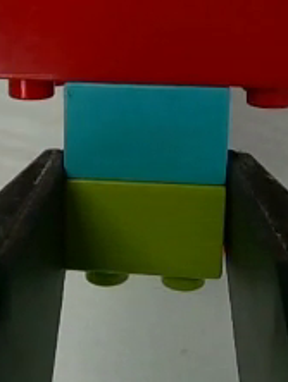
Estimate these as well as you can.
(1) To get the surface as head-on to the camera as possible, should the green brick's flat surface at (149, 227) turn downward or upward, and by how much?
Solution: turn it 25° up
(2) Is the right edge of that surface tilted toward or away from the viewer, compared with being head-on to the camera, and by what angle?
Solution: 4° toward
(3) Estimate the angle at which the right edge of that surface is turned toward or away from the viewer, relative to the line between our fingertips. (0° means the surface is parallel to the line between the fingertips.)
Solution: 3° toward
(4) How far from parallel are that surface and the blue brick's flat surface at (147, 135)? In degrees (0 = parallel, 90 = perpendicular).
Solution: 2°
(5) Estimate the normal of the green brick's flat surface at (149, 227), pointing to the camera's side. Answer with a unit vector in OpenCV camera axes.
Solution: x=-0.07, y=0.37, z=-0.93
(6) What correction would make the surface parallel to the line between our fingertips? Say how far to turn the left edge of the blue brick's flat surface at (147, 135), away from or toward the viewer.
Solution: turn it 4° toward the viewer
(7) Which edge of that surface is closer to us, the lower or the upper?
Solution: upper
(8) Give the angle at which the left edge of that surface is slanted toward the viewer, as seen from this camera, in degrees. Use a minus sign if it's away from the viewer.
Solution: -5
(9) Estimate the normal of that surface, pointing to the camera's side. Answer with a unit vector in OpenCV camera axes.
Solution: x=-0.09, y=0.33, z=-0.94
